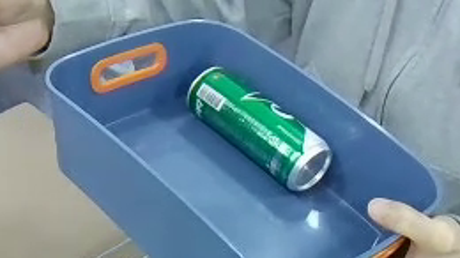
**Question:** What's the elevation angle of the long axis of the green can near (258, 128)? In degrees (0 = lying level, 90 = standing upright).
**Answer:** 2°

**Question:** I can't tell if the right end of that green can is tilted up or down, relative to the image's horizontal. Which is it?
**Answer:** down

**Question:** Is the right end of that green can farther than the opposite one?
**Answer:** no

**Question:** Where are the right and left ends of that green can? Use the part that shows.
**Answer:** (322, 177) and (192, 82)

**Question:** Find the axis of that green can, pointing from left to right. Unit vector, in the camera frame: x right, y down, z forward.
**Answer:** [0.69, 0.52, -0.50]

